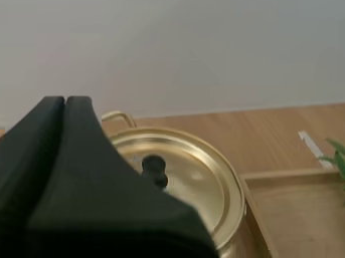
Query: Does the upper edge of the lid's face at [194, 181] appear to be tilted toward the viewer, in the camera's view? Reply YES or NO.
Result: NO
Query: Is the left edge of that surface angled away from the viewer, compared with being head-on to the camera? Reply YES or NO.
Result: NO
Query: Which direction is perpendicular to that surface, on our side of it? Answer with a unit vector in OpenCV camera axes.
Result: [0.13, -0.81, -0.57]
